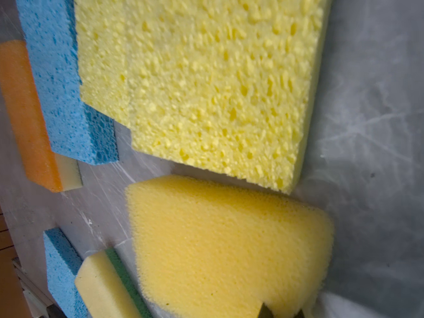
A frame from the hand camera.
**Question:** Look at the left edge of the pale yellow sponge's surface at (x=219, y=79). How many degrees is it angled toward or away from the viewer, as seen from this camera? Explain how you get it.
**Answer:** Normal (right, down, forward): (-0.57, 0.21, -0.79)
Result: 33 deg away

